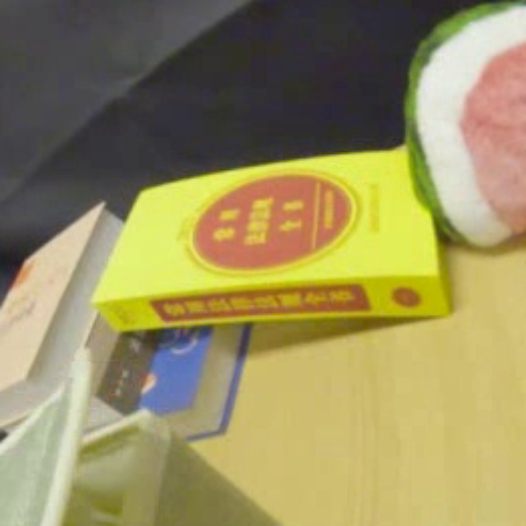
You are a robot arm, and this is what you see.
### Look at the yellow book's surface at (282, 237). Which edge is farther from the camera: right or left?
left

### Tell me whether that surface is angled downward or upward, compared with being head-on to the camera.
up

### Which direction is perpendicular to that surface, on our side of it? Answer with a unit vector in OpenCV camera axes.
x=-0.34, y=-0.68, z=-0.65

